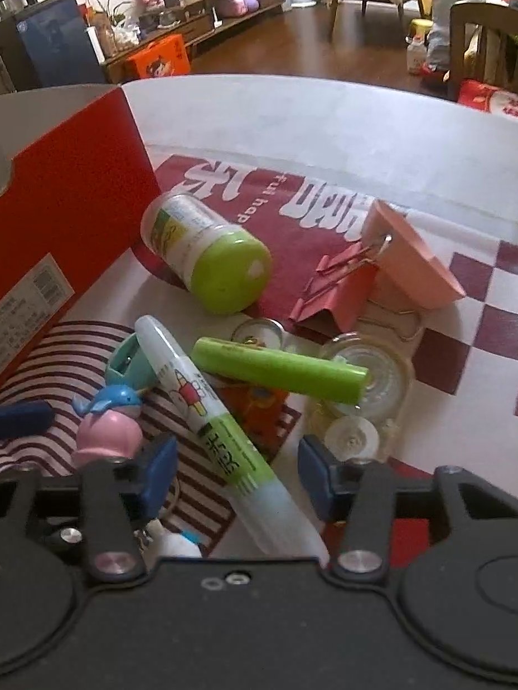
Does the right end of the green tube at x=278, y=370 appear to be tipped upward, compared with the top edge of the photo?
No.
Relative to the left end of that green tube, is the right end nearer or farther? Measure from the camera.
Nearer.
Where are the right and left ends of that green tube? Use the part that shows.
x=365, y=389 and x=191, y=351
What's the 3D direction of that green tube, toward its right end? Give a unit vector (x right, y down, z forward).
x=0.90, y=0.17, z=-0.41
